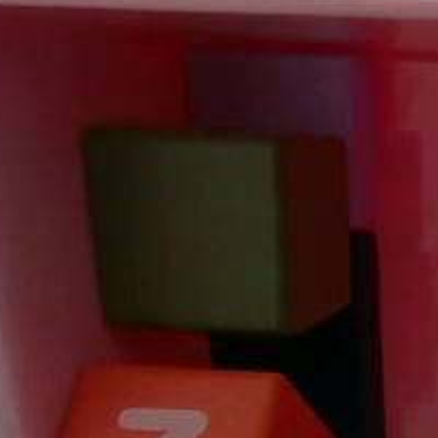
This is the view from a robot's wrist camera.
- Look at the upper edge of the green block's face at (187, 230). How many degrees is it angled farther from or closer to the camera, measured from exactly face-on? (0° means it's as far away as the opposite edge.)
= Closer by 7°.
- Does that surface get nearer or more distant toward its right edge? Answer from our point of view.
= Nearer.
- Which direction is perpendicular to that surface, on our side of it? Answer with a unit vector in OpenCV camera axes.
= (-0.48, 0.09, -0.87)
